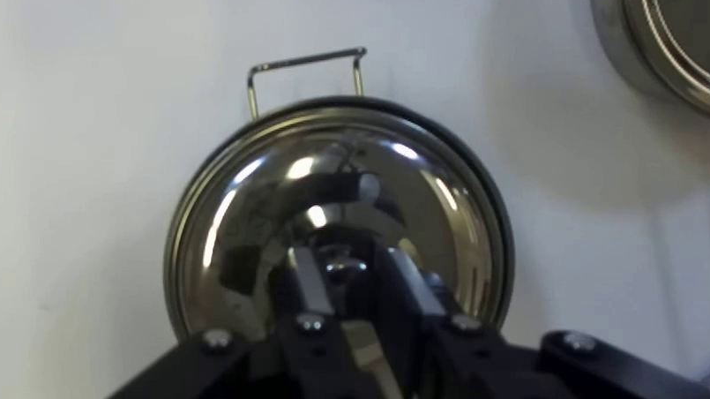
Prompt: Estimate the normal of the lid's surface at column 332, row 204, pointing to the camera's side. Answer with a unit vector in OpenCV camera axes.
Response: [0.16, 0.09, -0.98]

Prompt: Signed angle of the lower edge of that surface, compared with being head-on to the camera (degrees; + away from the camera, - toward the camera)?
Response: 6

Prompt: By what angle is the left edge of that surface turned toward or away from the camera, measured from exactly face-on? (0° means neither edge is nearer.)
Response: Toward by 7 deg

